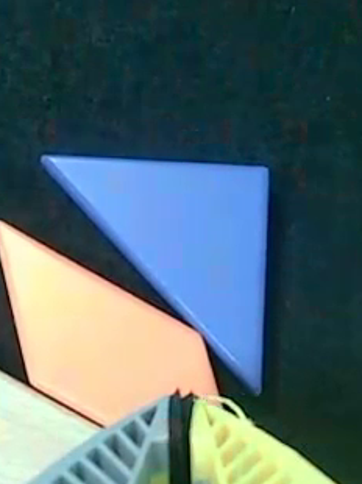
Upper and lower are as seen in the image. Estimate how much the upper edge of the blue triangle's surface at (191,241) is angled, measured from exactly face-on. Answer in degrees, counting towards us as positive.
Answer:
-15
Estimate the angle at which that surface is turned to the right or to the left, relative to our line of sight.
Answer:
2° left
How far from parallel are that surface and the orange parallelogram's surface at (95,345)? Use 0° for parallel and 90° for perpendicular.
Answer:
2°
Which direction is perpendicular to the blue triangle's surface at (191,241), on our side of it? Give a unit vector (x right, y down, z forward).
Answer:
[-0.04, -0.26, -0.96]
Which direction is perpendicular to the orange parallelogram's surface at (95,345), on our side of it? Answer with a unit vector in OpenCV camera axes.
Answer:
[-0.05, -0.23, -0.97]
